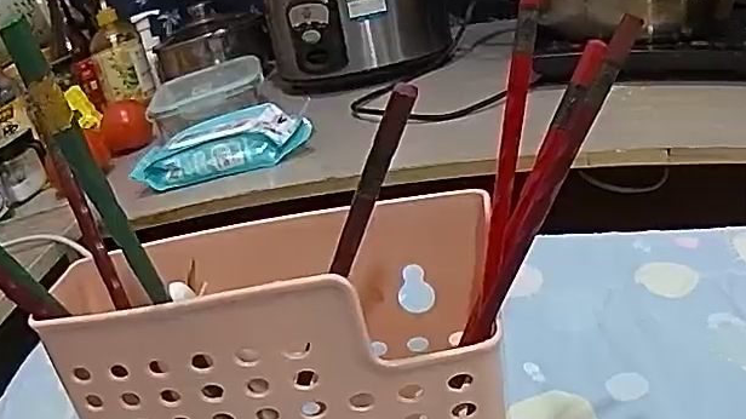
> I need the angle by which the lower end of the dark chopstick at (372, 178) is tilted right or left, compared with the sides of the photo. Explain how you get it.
Ends: lower (338, 274); upper (408, 82)
Result: 20° left
